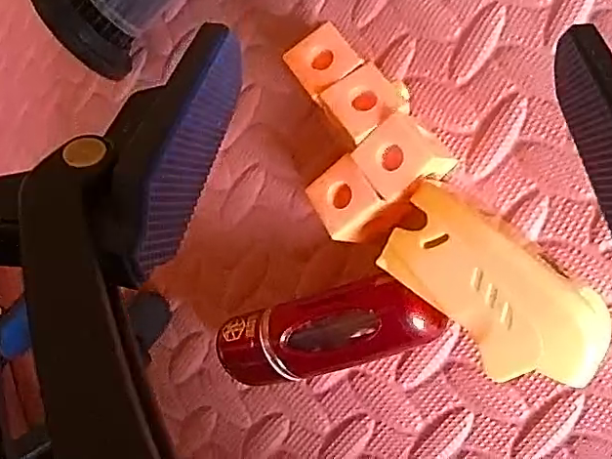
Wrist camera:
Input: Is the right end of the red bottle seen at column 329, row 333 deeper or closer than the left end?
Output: Closer
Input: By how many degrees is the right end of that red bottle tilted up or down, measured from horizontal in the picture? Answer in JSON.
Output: {"direction": "up", "degrees": 16}
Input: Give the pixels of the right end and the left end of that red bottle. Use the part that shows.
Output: column 438, row 296 and column 218, row 361
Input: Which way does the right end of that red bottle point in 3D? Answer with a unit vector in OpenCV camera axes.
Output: [0.82, -0.35, -0.45]
